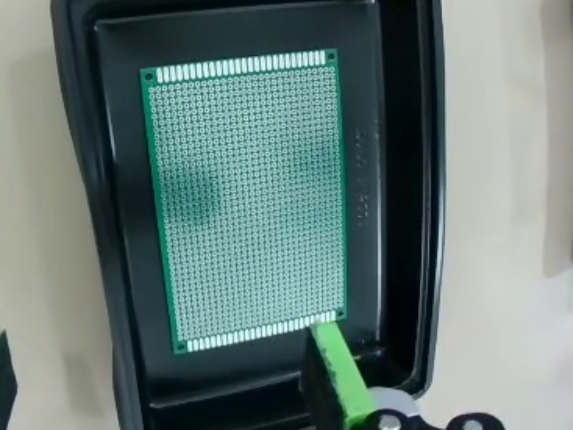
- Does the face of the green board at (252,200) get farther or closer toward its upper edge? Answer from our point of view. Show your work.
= Normal (right, down, forward): [0.35, 0.28, -0.89]
Result: closer
